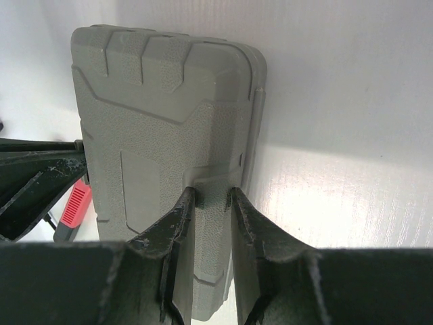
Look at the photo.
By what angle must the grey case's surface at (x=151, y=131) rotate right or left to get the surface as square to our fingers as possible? Turn it right by 32°.
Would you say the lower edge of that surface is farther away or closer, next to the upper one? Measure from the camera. Farther away.
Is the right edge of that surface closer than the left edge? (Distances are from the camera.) Yes.
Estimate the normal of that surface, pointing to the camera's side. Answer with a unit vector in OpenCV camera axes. x=-0.49, y=0.38, z=-0.79
